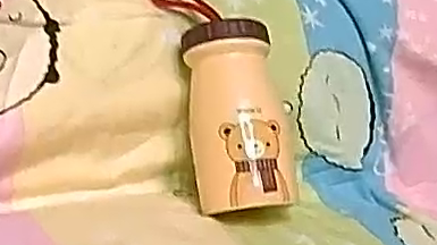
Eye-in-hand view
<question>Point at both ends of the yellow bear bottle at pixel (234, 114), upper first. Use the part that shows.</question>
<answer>(224, 14) and (244, 215)</answer>
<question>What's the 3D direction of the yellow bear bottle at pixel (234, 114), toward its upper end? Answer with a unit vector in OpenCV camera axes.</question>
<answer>[-0.09, -0.95, 0.31]</answer>
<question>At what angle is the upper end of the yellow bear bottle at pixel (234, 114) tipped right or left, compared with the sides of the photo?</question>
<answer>6° left</answer>
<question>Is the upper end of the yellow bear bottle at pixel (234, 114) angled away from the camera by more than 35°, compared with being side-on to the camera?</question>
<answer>no</answer>
